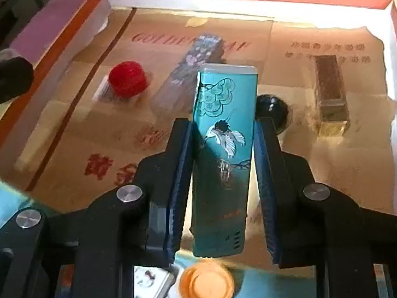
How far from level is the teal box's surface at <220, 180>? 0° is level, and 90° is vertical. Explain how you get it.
Normal (right, down, forward): x=0.06, y=0.02, z=-1.00
Up: x=-0.16, y=-0.49, z=-0.86
Result: 33 degrees.
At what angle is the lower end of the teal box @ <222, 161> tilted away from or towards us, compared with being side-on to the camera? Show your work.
Ends: lower <215, 257>; upper <229, 64>
Axis, upper to lower (right, down, forward): x=-0.08, y=1.00, z=0.01
Result: Away by 2 degrees.
